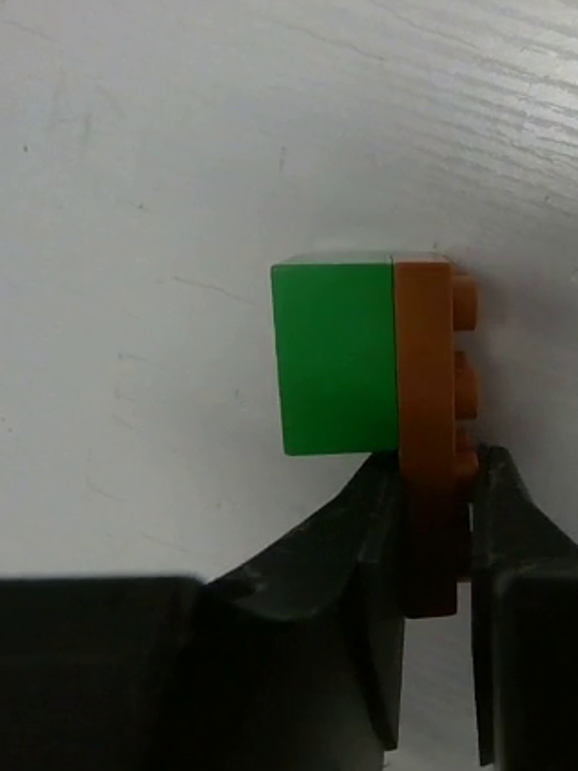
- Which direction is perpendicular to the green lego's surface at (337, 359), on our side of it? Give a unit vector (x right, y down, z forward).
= (-0.20, 0.25, -0.95)
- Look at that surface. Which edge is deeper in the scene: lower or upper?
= lower
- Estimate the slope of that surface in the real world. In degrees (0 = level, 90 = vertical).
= 12 degrees
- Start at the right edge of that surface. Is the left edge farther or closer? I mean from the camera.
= farther
